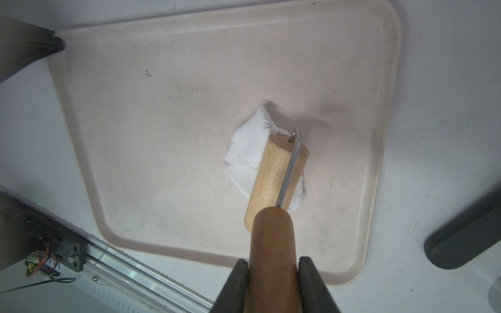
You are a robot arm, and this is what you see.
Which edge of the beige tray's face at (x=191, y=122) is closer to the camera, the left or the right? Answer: right
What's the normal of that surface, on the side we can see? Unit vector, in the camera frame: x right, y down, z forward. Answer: (-0.24, 0.25, -0.94)
